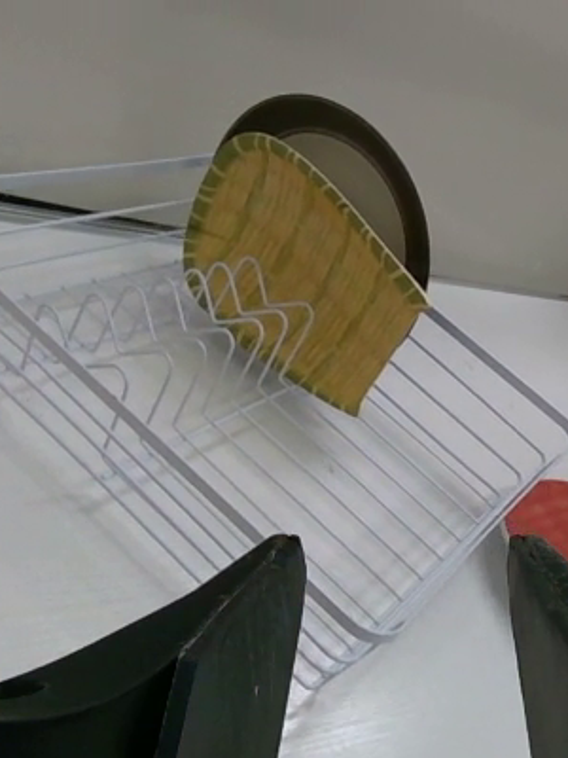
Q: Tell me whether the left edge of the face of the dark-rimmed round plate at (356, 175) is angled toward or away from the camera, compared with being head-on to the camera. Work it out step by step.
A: Normal (right, down, forward): (-0.43, 0.17, -0.89)
Result: away
